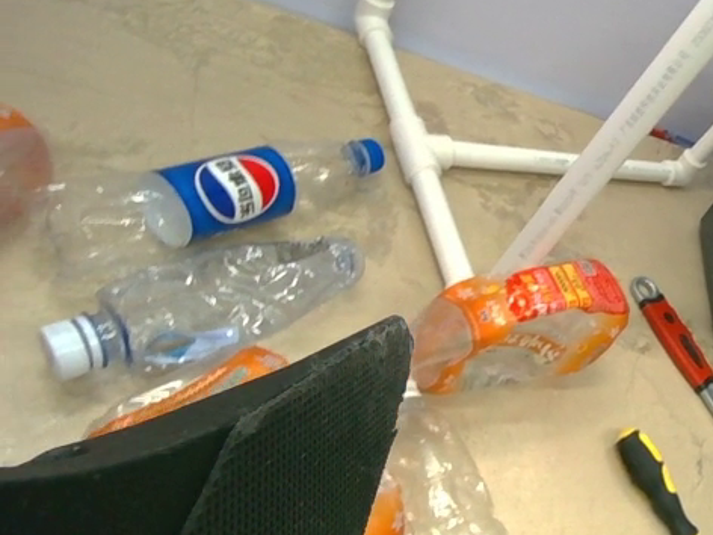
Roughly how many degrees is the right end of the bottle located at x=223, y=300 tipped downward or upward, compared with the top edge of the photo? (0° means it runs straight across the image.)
19° up
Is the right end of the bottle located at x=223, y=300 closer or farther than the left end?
Farther
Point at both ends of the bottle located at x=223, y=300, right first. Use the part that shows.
x=360, y=253 and x=47, y=358
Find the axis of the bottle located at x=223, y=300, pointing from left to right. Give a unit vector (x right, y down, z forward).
x=0.83, y=-0.30, z=0.47
